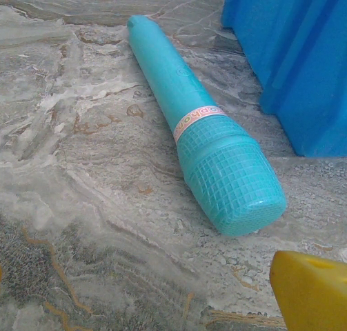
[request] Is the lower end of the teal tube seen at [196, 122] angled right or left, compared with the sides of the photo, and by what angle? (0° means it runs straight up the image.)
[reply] 31 deg right
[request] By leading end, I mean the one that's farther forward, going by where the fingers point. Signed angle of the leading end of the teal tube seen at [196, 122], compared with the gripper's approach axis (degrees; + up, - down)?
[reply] 23
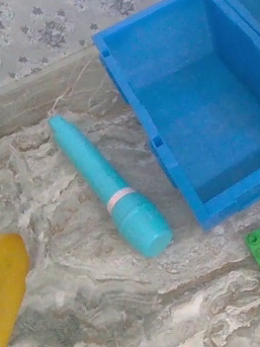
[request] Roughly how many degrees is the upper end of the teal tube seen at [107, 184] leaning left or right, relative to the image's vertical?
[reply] 39 deg left
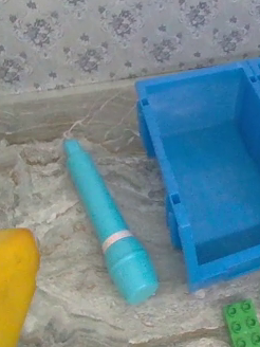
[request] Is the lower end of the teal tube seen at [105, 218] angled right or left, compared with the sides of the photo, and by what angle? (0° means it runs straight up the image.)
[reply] 27 deg right
